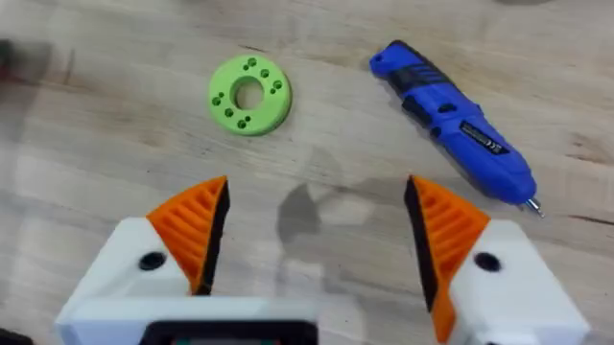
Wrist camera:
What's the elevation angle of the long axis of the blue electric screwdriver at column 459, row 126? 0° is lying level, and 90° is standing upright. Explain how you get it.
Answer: Ends: upper column 384, row 45; lower column 542, row 217
Axis, lower to upper (right, down, forward): x=-0.59, y=-0.78, z=0.22
Up: x=-0.09, y=-0.07, z=-0.99
Result: 7 deg.
